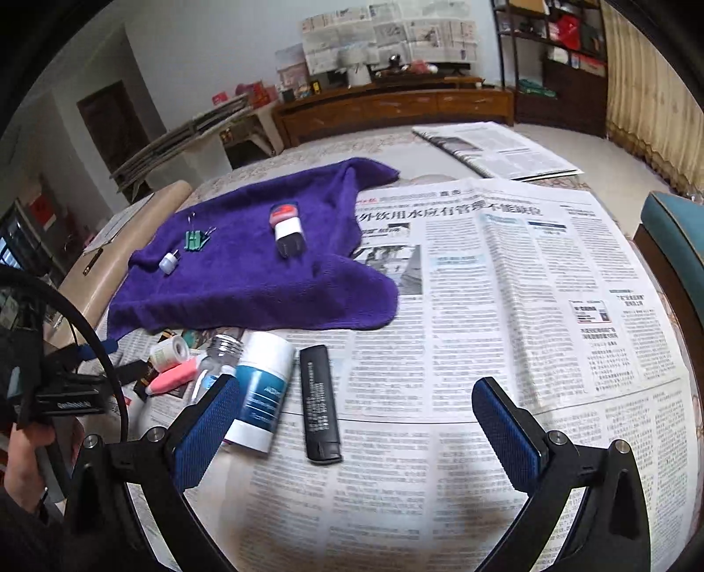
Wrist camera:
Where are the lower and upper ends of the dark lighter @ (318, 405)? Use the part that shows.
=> (326, 464) and (312, 345)
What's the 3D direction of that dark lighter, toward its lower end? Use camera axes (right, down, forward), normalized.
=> [0.15, 0.71, -0.69]
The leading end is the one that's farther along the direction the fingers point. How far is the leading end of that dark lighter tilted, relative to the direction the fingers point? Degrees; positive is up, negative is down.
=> 34
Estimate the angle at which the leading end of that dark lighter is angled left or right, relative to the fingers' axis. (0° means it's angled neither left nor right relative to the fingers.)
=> Left by 12 degrees
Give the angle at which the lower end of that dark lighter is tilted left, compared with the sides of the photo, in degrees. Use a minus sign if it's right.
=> -7
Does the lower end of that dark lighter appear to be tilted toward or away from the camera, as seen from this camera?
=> Toward the camera
